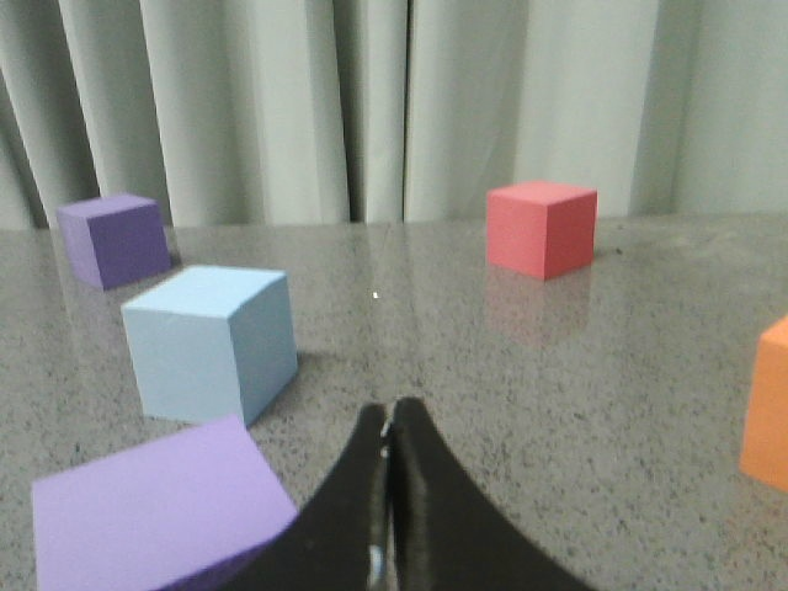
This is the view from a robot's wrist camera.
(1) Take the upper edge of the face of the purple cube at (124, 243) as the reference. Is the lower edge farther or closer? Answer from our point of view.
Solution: Farther.
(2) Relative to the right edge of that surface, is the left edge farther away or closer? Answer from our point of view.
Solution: Closer.
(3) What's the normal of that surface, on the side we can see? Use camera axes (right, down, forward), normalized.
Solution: [0.78, 0.20, -0.59]
